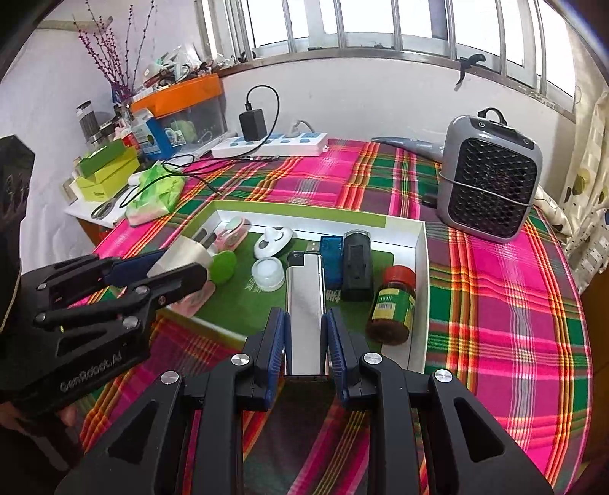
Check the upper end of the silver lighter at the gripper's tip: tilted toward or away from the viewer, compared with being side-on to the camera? Away.
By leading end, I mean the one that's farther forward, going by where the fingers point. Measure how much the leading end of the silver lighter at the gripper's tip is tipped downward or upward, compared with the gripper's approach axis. Up by 40 degrees.
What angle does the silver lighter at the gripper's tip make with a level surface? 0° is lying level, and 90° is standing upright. 9 degrees.
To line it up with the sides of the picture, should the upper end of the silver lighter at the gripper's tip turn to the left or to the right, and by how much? Turn it right by 1 degree.
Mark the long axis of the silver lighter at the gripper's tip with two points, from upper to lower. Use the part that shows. (304,251) and (306,378)
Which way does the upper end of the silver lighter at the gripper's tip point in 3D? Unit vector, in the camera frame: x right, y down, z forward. [-0.01, -0.80, 0.60]
